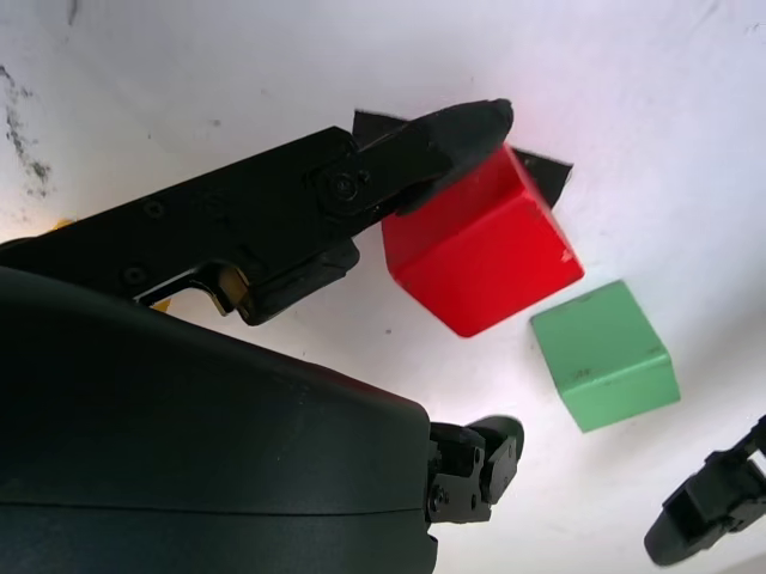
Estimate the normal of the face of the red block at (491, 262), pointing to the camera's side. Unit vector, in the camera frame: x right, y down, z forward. (0.06, 0.71, -0.71)
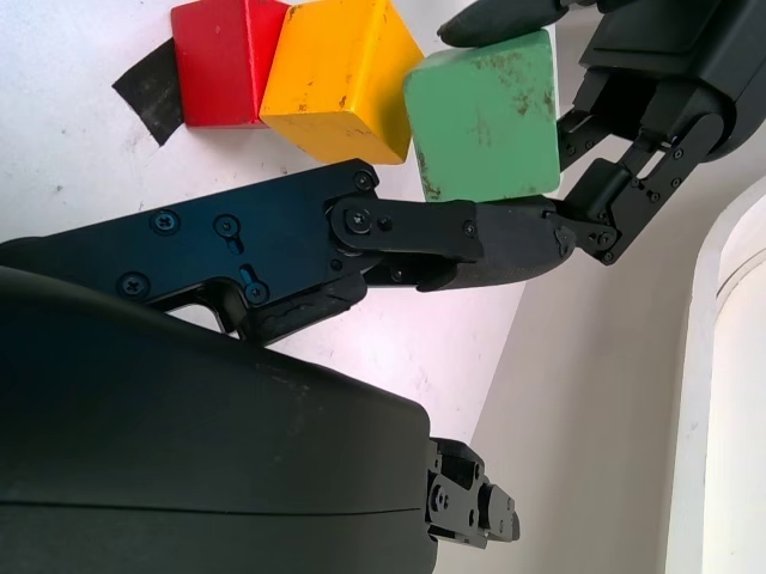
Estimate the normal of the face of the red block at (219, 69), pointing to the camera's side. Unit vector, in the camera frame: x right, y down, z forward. (-0.54, 0.27, -0.80)
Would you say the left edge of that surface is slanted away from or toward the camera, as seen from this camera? away
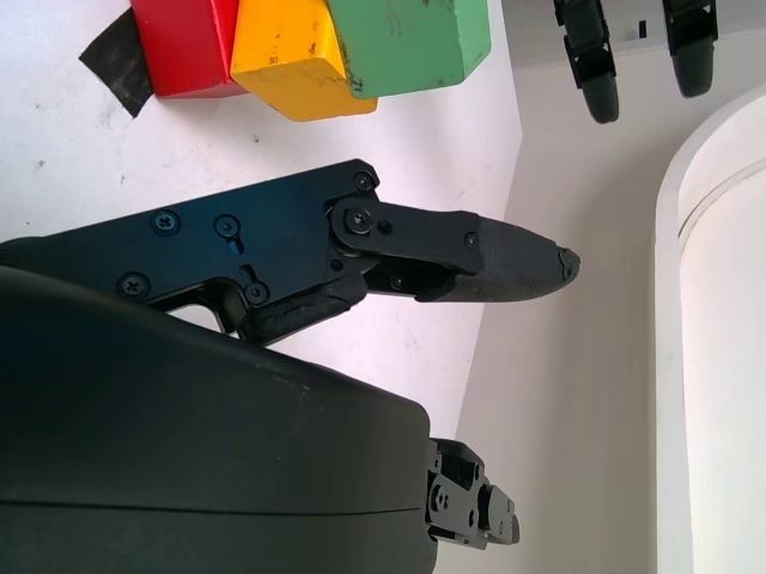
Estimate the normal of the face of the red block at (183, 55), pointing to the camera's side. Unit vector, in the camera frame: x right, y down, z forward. (-0.46, 0.36, -0.81)
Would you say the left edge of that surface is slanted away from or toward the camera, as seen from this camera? away
